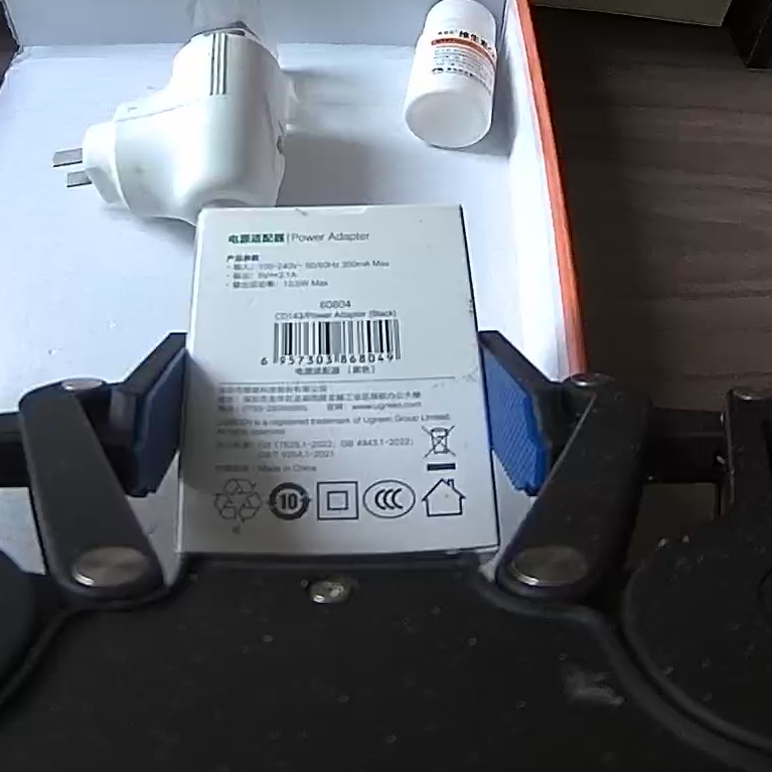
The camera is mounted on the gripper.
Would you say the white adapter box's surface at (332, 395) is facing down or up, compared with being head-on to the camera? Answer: up
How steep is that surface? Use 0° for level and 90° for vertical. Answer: 2 degrees
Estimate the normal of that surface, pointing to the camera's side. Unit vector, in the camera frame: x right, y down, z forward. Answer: x=0.04, y=-0.36, z=-0.93
